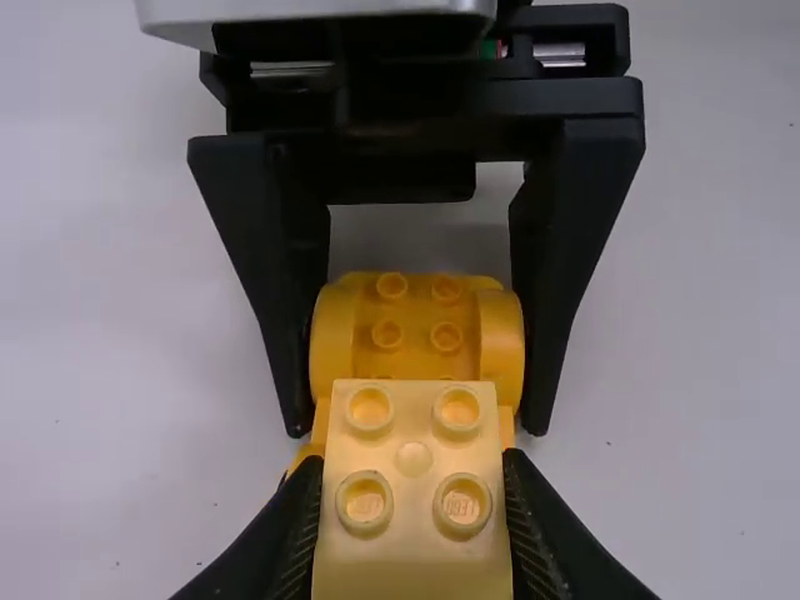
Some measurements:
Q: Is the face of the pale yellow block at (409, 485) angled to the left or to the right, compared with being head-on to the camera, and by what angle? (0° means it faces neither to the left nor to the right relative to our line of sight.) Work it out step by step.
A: Normal (right, down, forward): [-0.02, -0.57, -0.82]
Result: 0°
